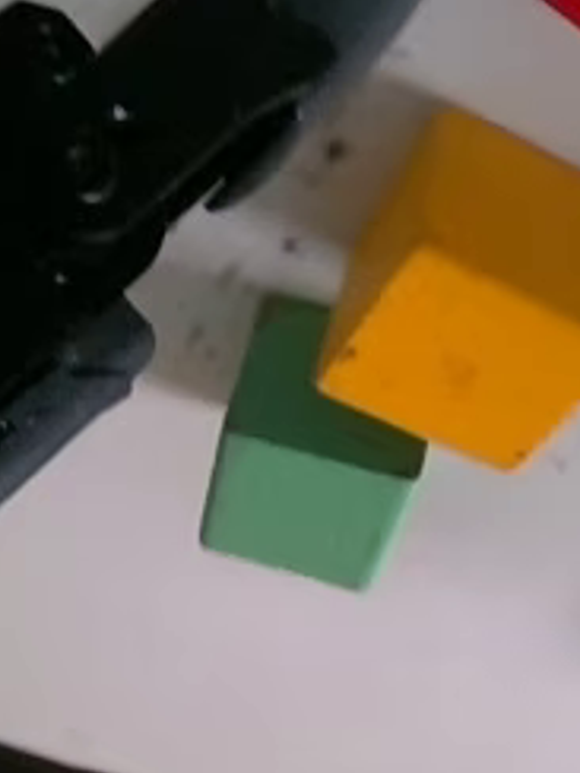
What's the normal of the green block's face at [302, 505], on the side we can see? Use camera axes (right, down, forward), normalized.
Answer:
(-0.20, 0.67, -0.72)
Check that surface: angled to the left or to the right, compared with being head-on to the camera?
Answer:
To the left
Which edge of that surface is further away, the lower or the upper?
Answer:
The lower edge
